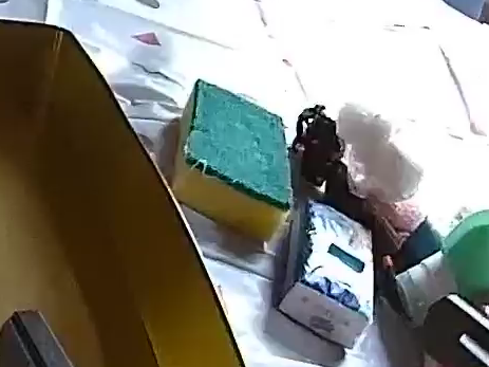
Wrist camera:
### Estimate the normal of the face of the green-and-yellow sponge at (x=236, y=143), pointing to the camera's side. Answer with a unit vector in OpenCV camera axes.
[0.47, -0.72, -0.51]

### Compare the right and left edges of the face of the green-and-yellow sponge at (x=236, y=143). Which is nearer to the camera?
left

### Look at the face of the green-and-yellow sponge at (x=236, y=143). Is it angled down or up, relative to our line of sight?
up

